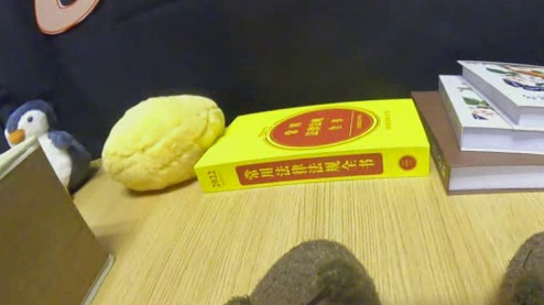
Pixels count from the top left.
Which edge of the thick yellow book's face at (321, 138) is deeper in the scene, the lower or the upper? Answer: The upper edge
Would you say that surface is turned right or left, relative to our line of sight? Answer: Left
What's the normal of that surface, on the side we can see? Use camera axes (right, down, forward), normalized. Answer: (-0.22, -0.87, -0.43)
